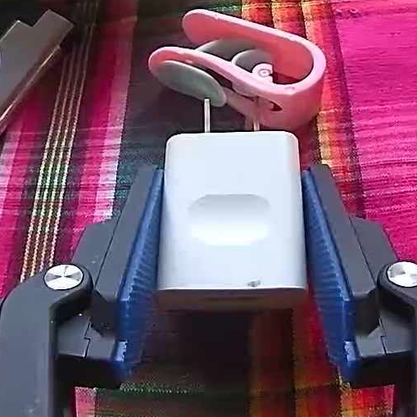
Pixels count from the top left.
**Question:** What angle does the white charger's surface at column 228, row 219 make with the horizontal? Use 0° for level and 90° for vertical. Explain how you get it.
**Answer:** Normal (right, down, forward): (-0.08, -0.35, -0.93)
Up: (-0.12, -0.37, -0.92)
Result: 3°

